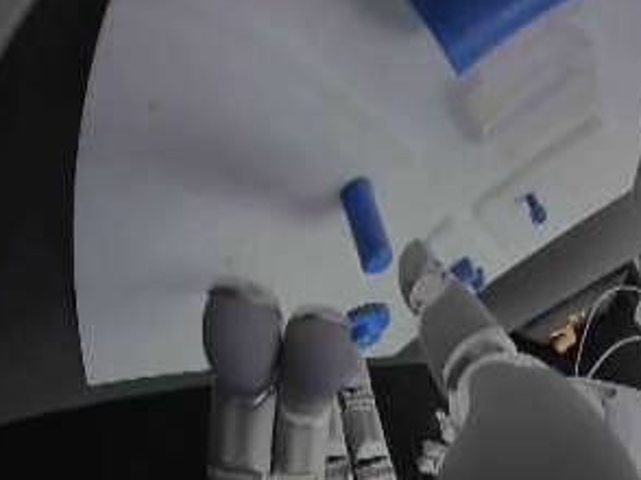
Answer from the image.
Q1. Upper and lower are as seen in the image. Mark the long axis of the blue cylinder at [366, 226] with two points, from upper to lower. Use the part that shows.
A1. [352, 181] and [380, 270]

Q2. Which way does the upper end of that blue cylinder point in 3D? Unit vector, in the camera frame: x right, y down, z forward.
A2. [-0.24, -0.75, 0.62]

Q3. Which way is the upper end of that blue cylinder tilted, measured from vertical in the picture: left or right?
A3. left

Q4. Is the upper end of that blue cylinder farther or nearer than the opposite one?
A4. farther

